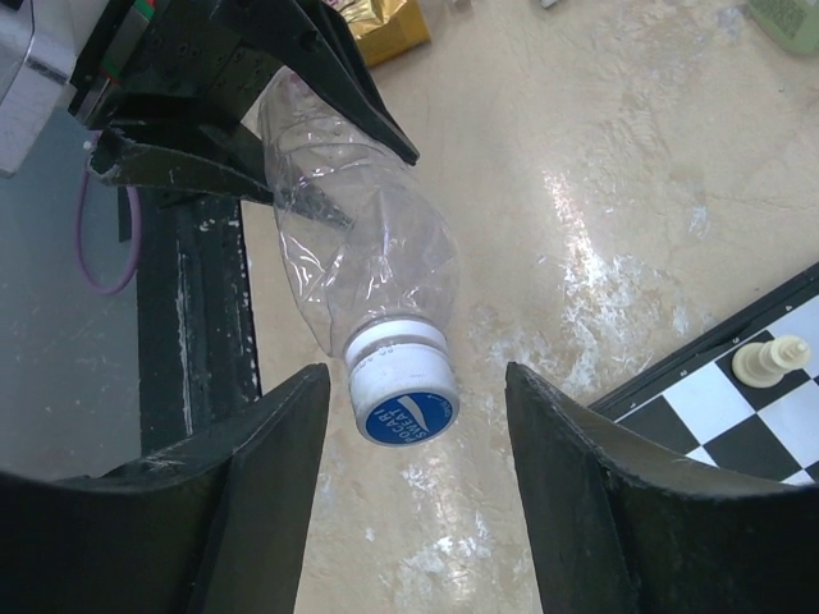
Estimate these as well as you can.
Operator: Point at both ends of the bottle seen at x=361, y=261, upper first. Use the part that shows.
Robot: x=286, y=67 and x=430, y=438
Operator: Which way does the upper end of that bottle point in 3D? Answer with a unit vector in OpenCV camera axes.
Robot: (-0.33, -0.76, 0.56)
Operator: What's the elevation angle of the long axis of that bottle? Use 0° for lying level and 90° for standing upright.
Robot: 14°
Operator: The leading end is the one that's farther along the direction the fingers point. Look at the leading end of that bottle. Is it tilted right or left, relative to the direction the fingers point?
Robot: Left
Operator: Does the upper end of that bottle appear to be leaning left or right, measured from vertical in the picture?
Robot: Left
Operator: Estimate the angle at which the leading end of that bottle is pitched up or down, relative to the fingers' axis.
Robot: 4° up
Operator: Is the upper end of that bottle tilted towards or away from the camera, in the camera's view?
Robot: Away
